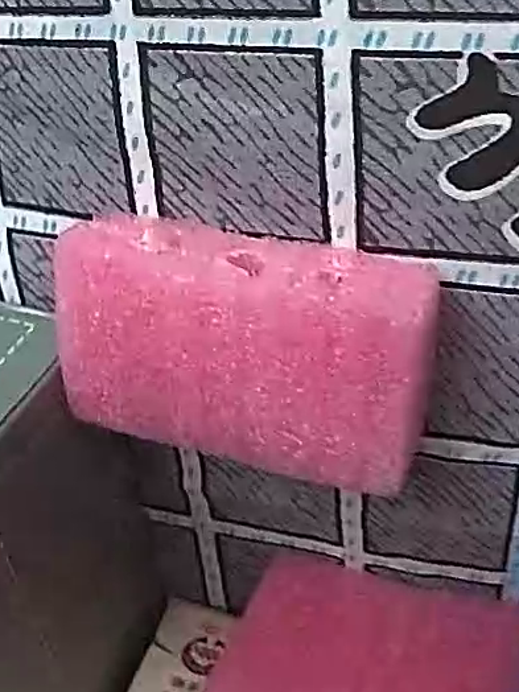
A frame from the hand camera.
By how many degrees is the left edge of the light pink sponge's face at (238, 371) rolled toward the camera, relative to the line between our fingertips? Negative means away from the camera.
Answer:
-18
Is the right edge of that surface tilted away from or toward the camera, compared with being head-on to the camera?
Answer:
Toward
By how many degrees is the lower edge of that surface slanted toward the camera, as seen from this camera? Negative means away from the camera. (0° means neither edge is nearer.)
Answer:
-31
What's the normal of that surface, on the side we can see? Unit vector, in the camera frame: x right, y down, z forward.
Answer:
x=-0.35, y=0.45, z=-0.82
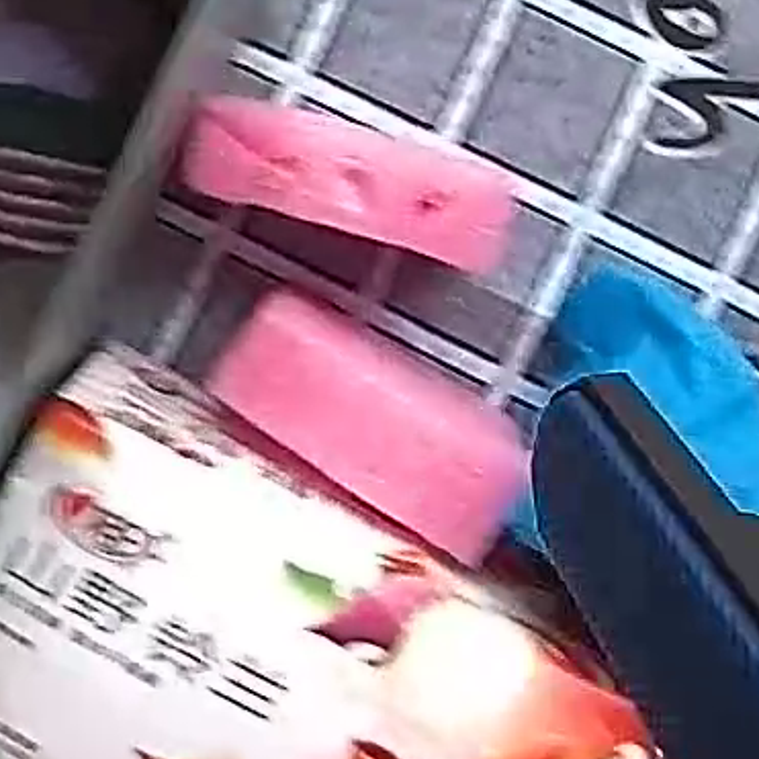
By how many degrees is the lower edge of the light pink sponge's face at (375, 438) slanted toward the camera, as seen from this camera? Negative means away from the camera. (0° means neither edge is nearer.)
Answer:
-11
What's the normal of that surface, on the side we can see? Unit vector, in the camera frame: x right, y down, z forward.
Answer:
x=-0.05, y=0.14, z=-0.99
